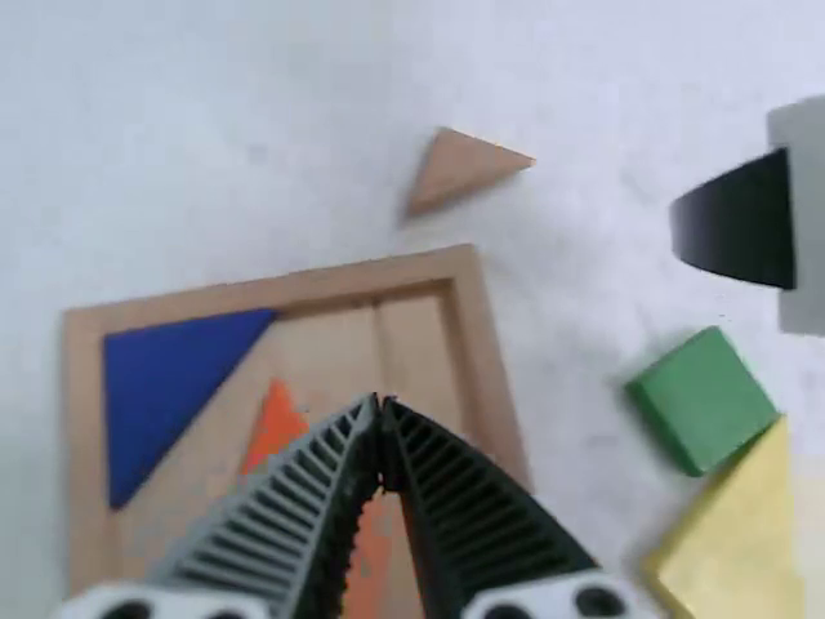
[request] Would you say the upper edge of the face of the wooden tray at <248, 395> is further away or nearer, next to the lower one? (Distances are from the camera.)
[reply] Further away
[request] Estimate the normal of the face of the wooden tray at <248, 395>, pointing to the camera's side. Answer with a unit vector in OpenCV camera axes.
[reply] [0.11, -0.31, -0.95]
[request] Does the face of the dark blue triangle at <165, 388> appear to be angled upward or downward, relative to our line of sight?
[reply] Up
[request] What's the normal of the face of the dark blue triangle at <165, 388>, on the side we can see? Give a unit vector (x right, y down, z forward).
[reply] [0.12, -0.27, -0.95]
